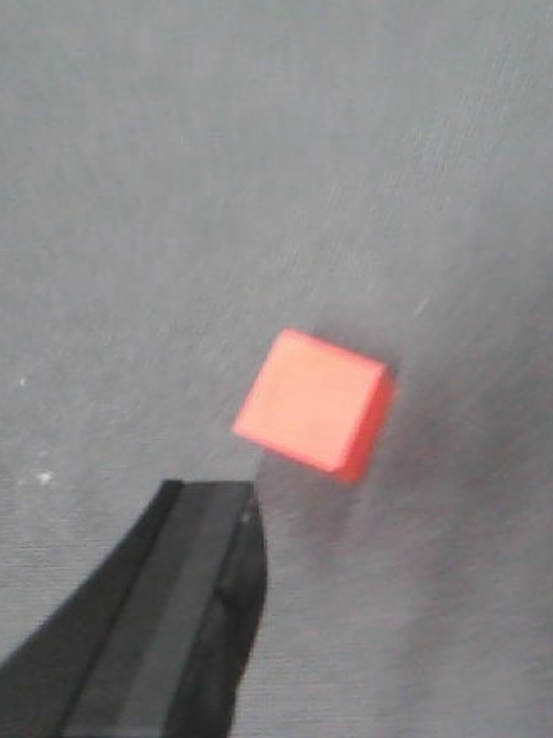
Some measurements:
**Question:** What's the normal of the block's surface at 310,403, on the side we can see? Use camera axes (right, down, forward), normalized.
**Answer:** [-0.21, -0.28, -0.94]

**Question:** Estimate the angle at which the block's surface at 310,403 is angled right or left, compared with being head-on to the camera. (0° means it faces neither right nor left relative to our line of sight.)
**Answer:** left by 10 deg

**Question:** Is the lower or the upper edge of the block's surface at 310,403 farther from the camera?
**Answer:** upper

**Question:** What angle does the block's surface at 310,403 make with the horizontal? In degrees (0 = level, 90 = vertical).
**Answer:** 1 deg

